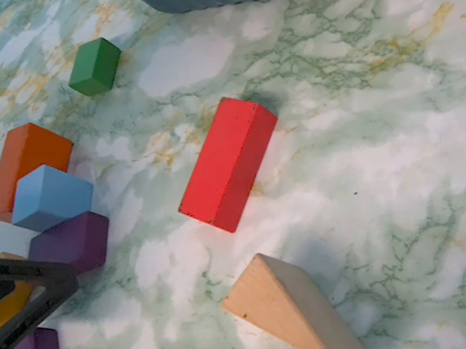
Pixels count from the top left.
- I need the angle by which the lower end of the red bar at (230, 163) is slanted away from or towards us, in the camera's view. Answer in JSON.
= {"direction": "towards", "degrees": 9}
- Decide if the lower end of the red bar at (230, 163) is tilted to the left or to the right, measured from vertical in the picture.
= Left
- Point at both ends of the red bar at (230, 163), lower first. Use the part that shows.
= (208, 224) and (252, 100)
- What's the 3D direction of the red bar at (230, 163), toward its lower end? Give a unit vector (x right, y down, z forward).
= [-0.36, 0.92, -0.14]
